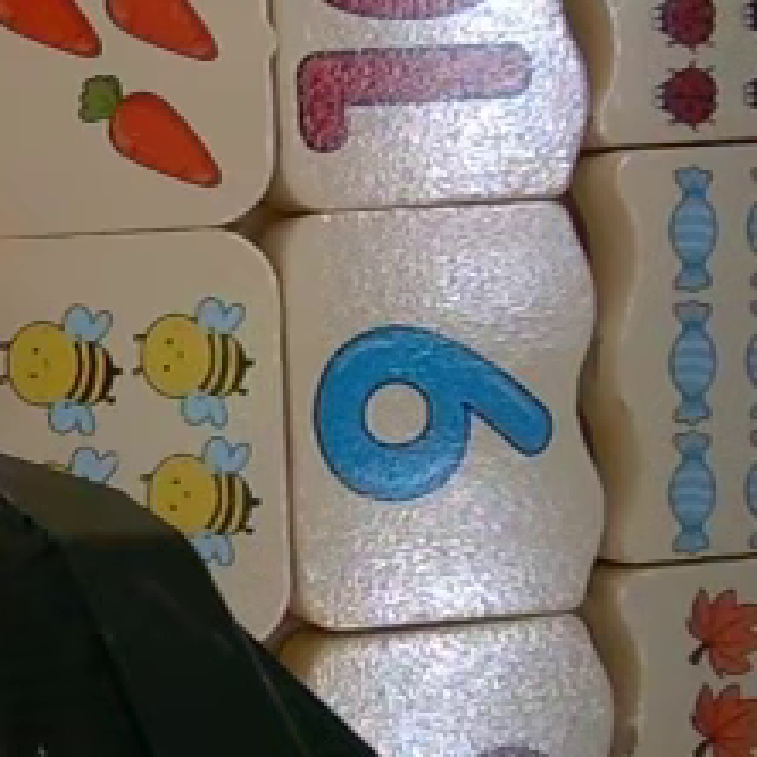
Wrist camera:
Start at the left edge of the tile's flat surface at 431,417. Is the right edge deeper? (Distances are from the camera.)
yes
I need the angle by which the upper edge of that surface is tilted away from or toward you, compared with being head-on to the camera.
4 deg toward
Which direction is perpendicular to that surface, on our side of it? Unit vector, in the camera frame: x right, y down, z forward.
(0.54, 0.03, -0.84)
